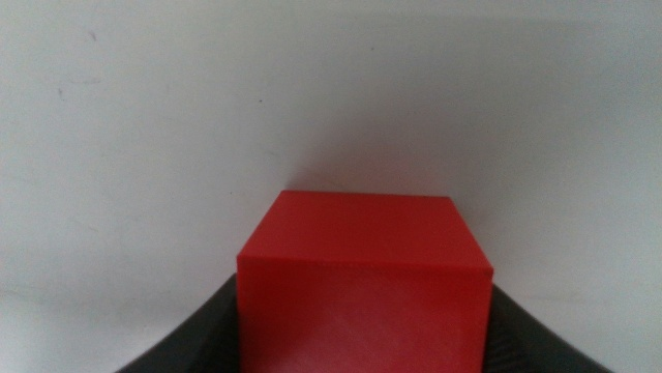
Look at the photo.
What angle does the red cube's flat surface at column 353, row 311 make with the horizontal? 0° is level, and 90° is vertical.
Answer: 1°
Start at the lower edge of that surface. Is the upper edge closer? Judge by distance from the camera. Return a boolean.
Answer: true
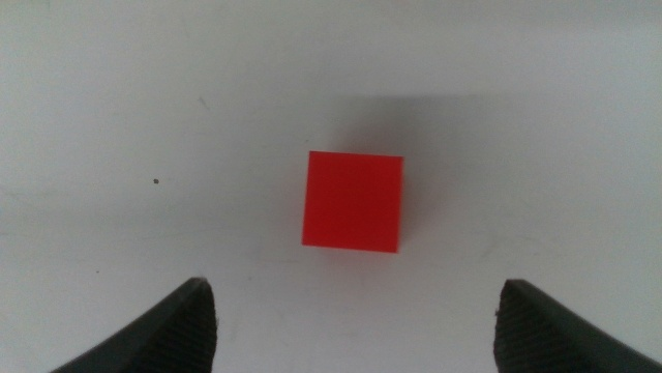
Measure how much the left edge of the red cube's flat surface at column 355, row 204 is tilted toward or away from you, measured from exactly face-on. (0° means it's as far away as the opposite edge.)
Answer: 3° away from me
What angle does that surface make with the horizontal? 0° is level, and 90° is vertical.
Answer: 3°
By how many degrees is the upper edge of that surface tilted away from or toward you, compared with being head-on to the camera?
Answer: 3° away from me
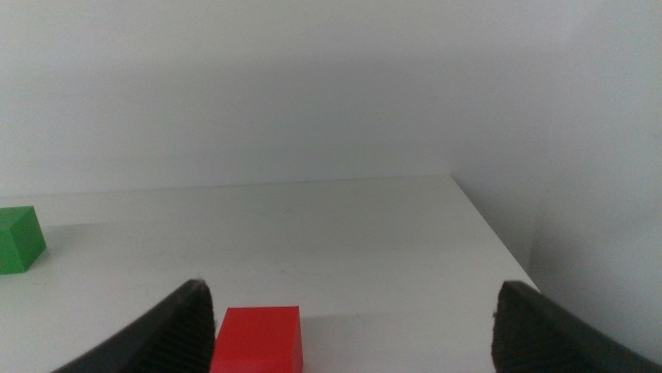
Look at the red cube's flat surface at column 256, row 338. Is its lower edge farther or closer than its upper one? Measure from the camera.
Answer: closer
